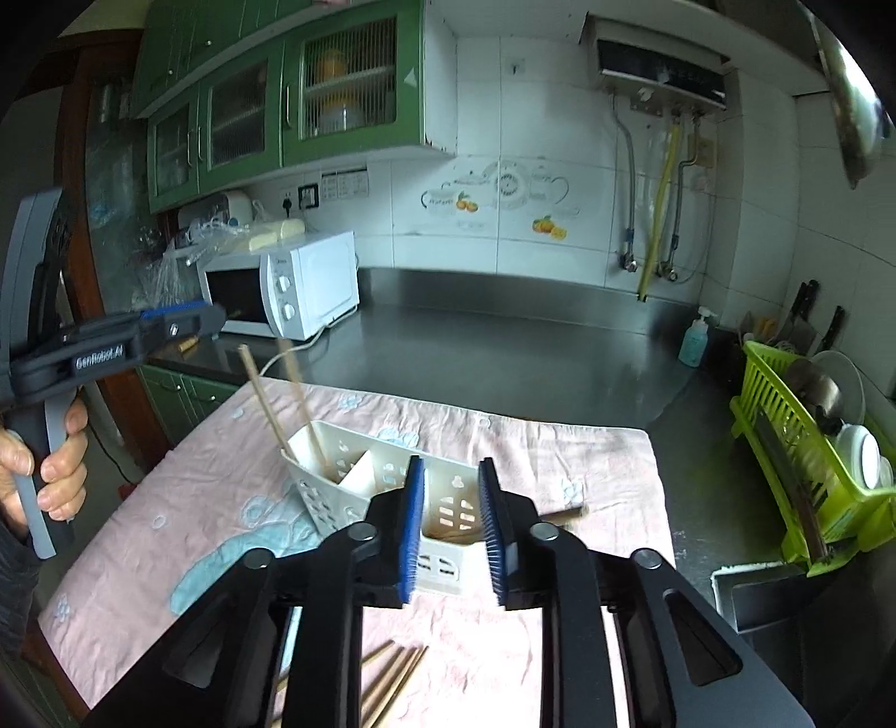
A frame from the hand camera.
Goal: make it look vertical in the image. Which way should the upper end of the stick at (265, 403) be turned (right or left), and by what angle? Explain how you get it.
Ends: upper (241, 344); lower (292, 460)
Result: turn it 24° right
